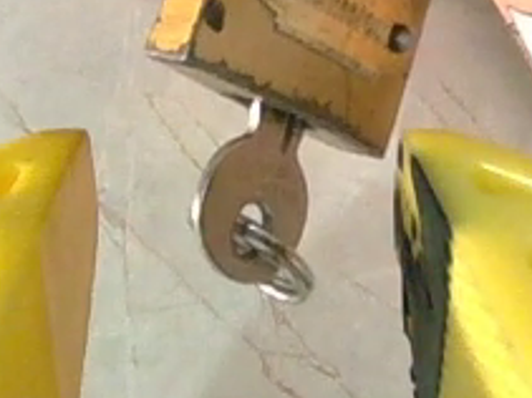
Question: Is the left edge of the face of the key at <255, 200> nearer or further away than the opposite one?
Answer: Nearer.

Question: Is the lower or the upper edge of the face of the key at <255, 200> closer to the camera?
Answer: The upper edge.

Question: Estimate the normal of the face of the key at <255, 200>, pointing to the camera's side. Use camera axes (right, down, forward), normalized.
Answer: x=0.47, y=0.36, z=-0.81

